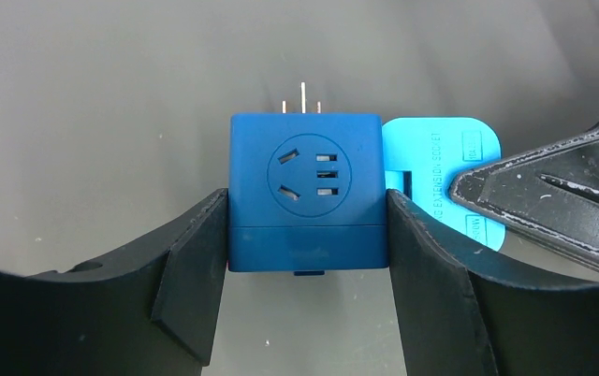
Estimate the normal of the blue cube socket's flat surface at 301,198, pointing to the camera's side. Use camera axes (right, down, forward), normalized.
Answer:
x=0.03, y=-0.07, z=-1.00
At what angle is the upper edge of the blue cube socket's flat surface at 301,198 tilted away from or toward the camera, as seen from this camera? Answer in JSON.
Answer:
{"direction": "away", "degrees": 3}
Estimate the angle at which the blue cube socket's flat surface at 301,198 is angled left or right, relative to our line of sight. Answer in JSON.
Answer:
{"direction": "right", "degrees": 2}
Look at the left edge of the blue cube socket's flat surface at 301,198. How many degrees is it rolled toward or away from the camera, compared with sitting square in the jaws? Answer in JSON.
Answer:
{"direction": "toward", "degrees": 4}
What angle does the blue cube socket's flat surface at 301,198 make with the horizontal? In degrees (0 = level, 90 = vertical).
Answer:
3°
